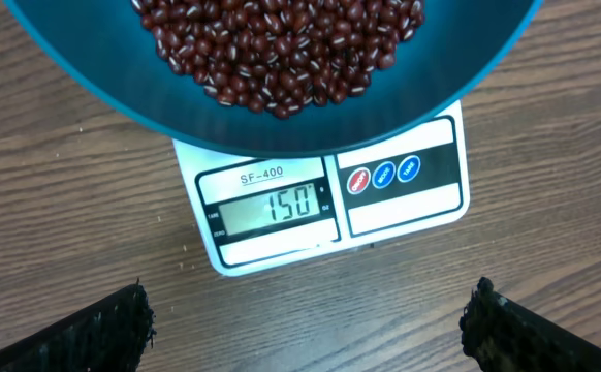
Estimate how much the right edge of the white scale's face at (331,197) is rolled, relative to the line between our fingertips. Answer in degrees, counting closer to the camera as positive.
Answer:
-6
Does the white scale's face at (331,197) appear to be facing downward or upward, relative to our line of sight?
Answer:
Downward.
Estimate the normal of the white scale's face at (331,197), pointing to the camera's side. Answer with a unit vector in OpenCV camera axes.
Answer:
x=0.06, y=0.22, z=-0.97
